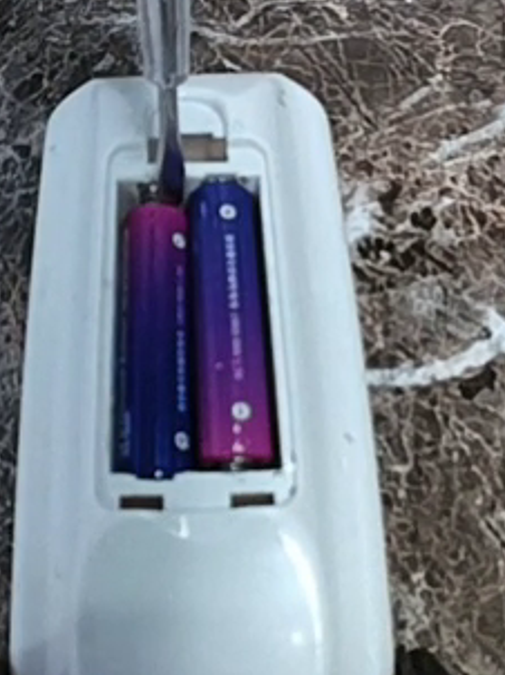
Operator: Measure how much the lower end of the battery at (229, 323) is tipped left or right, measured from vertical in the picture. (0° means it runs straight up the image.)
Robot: 4 degrees right
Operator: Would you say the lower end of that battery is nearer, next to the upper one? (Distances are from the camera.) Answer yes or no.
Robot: yes
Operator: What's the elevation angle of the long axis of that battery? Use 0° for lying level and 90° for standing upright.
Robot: 8 degrees
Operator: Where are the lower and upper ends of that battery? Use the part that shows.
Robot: (239, 470) and (219, 177)
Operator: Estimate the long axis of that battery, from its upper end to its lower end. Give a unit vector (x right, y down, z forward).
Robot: (0.07, 0.91, -0.41)
